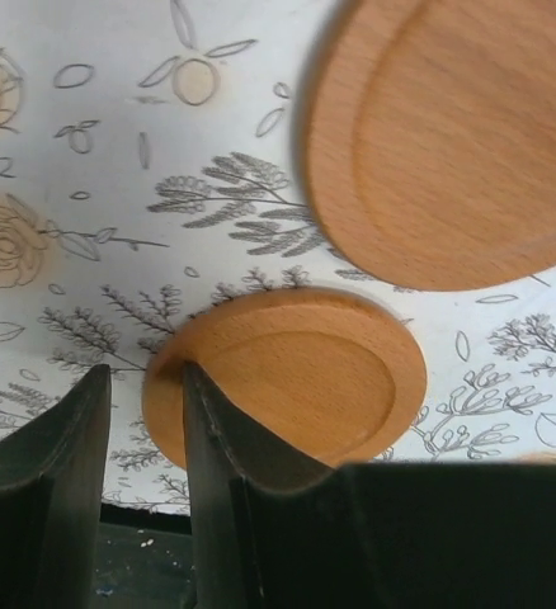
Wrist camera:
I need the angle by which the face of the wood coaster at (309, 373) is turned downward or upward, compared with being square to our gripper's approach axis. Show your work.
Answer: Normal (right, down, forward): [0.18, 0.58, -0.79]
Fingers: [-0.16, -0.76, 0.63]
Result: up by 14 deg
